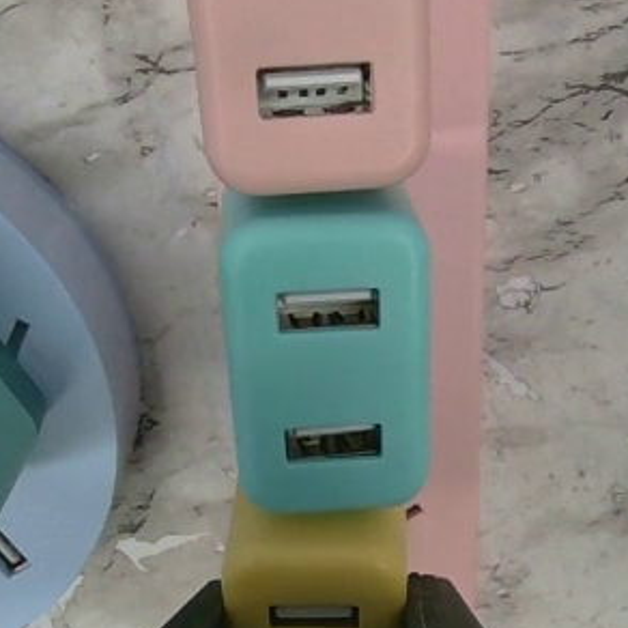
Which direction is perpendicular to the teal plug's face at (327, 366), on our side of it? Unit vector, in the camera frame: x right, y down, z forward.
(0.04, 0.31, -0.95)

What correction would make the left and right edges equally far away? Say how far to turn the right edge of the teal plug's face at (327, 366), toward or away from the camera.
Turn it 3 deg toward the camera.

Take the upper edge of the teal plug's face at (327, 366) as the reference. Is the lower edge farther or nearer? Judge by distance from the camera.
Farther.

